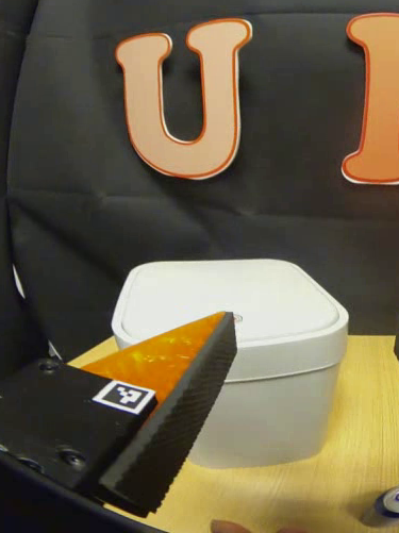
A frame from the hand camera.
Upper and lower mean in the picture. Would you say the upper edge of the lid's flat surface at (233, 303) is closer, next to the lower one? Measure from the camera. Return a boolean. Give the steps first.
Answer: Normal (right, down, forward): (-0.08, -0.92, -0.39)
Result: false
